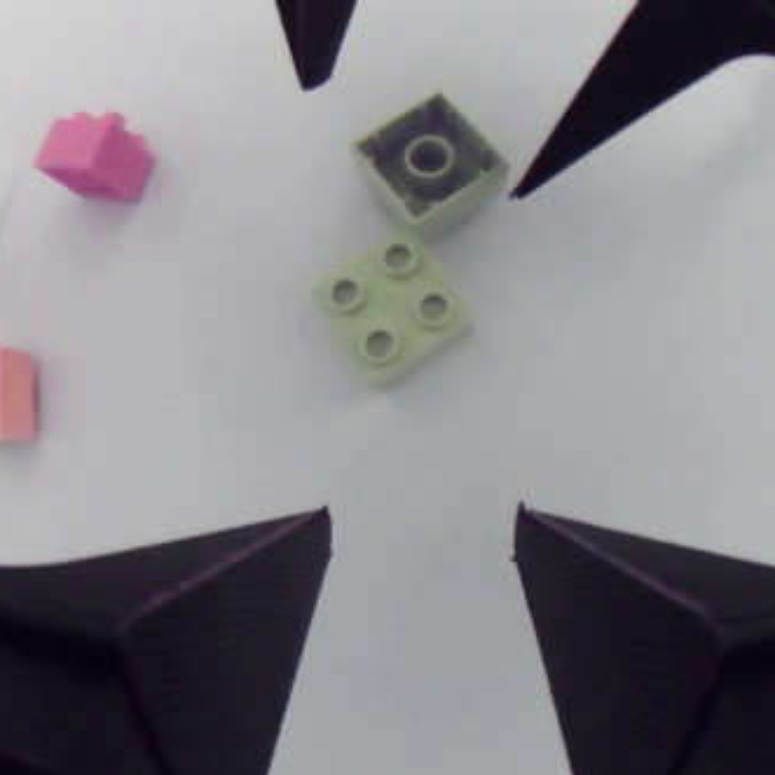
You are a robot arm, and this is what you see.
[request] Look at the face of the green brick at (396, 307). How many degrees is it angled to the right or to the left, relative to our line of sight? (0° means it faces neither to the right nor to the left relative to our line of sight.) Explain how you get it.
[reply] Normal (right, down, forward): [-0.12, -0.08, -0.99]
Result: 6 deg left
